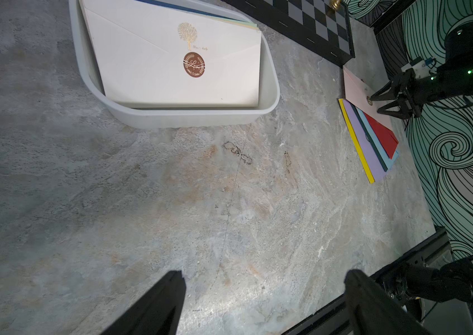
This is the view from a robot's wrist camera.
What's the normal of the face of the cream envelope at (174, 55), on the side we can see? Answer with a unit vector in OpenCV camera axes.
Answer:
x=0.39, y=0.37, z=-0.84
